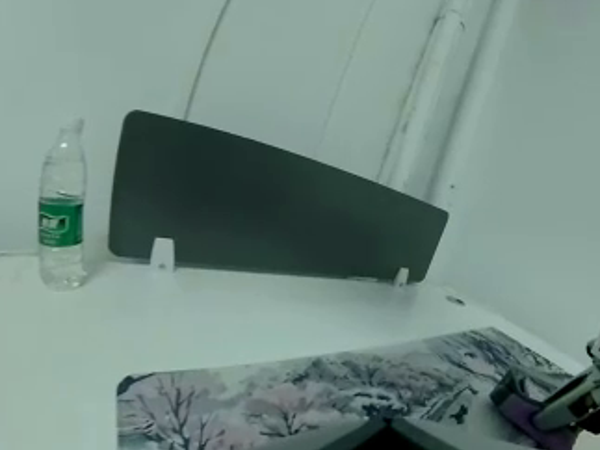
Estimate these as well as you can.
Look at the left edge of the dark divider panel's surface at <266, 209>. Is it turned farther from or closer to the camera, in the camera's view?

Closer to the camera

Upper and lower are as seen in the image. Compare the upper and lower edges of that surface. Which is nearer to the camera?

The upper edge

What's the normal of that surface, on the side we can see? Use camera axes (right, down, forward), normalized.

x=0.36, y=0.29, z=-0.89

